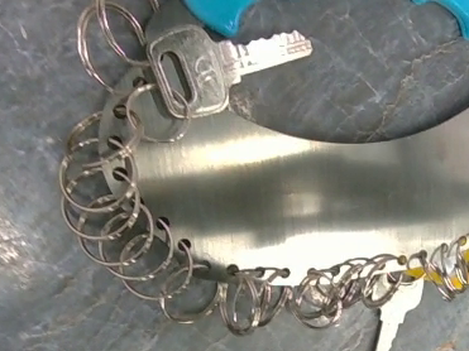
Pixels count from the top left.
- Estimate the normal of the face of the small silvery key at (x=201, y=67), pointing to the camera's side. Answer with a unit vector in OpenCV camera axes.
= [0.11, 0.14, -0.98]
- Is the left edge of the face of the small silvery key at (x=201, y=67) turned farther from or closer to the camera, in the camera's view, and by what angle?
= 3 deg closer to the camera
